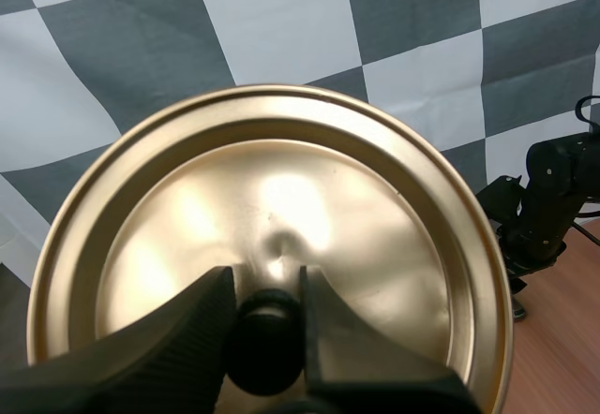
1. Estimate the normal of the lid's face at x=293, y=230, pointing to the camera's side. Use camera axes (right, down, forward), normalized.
[0.00, -0.09, -1.00]
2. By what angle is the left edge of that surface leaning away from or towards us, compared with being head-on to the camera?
Away by 1°
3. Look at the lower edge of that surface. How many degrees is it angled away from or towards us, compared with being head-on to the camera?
Towards by 2°
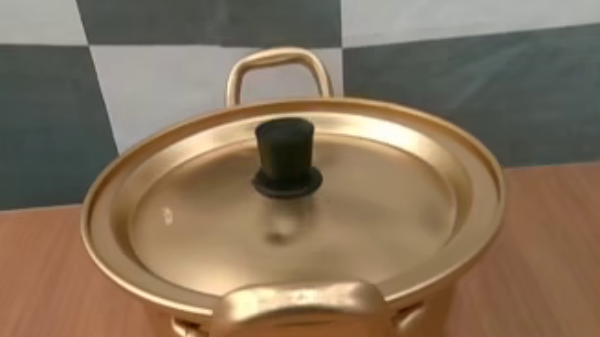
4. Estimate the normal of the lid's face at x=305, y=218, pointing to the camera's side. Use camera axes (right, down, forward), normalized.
[-0.03, -0.89, -0.45]
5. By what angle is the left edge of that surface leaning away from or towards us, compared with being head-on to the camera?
Away by 2°
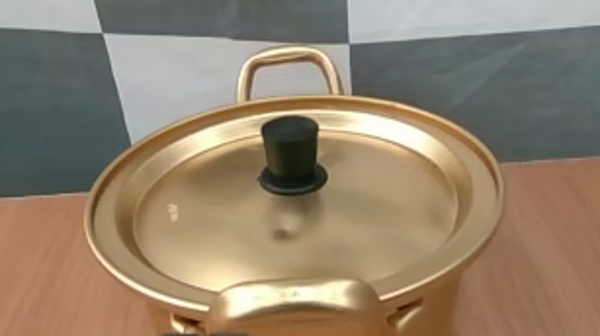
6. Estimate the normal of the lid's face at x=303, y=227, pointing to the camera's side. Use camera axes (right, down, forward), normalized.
[-0.02, -0.89, -0.46]
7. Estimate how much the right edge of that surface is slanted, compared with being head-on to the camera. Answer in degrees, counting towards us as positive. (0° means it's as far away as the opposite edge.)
2
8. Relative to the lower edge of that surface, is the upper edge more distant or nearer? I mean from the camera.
More distant
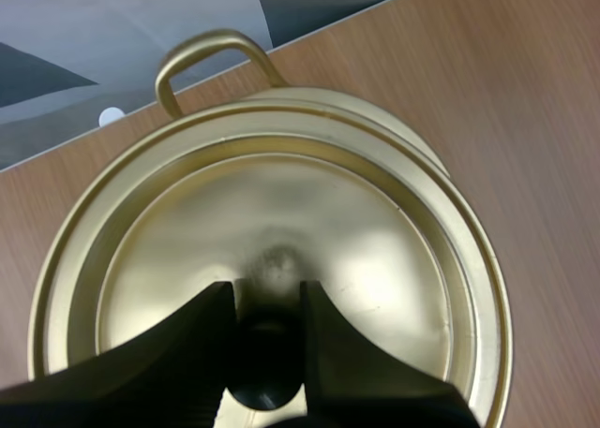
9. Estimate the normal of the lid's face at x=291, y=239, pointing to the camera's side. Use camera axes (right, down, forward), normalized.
[-0.04, 0.01, -1.00]
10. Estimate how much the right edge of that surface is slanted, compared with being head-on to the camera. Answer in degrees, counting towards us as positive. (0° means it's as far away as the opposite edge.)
4
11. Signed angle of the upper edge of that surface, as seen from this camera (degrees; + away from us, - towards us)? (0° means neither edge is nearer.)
-4
